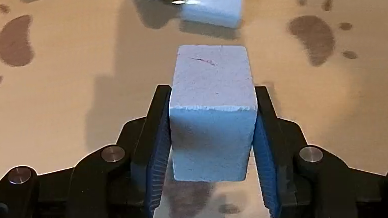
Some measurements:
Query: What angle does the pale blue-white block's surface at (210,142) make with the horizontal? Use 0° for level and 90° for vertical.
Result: 55°
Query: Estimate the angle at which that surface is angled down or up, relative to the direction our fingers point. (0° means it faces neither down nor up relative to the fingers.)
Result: 12° down
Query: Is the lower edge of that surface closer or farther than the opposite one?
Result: farther
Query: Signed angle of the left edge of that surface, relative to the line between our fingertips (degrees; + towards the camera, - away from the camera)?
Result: -3
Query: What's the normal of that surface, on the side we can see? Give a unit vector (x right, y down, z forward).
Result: (-0.08, 0.70, -0.71)
